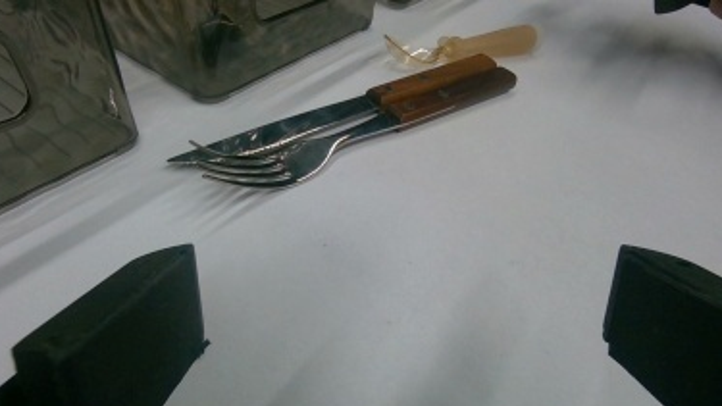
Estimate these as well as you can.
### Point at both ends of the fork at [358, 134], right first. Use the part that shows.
[514, 72] and [210, 194]

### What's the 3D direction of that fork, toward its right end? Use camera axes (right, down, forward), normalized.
x=0.80, y=-0.39, z=0.46

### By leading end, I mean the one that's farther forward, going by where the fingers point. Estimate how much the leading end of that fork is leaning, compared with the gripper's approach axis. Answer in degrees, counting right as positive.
55

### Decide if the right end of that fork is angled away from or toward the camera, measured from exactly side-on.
away

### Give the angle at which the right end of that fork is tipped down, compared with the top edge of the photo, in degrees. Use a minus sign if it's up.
-22

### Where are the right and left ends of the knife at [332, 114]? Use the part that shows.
[494, 58] and [172, 170]

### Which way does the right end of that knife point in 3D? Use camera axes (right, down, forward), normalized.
x=0.80, y=-0.38, z=0.46

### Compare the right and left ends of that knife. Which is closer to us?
left

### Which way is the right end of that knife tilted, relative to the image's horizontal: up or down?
up

